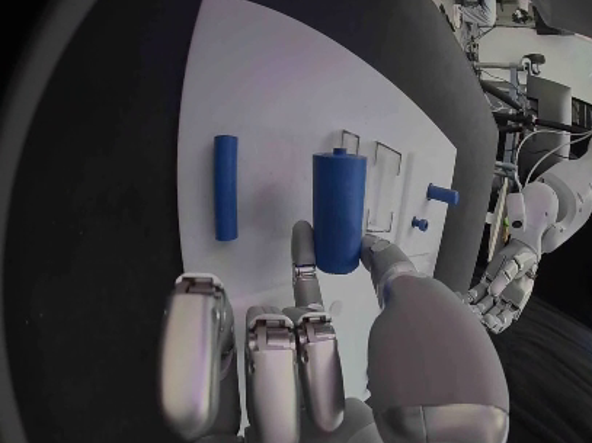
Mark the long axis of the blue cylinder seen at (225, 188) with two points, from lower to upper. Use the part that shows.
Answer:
(227, 240) and (226, 135)
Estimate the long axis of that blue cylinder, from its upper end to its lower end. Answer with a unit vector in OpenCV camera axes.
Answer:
(-0.03, 0.98, 0.17)
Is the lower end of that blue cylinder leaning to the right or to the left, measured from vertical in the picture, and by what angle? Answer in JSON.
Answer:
{"direction": "right", "degrees": 1}
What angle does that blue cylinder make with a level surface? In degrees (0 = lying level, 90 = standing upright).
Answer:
2 degrees
